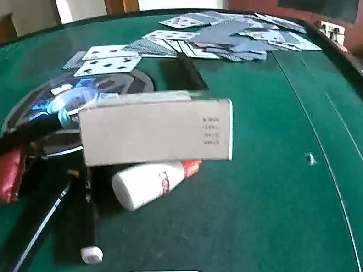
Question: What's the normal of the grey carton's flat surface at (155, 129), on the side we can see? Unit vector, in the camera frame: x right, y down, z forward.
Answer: x=0.02, y=0.21, z=-0.98

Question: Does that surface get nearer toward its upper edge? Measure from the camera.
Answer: yep

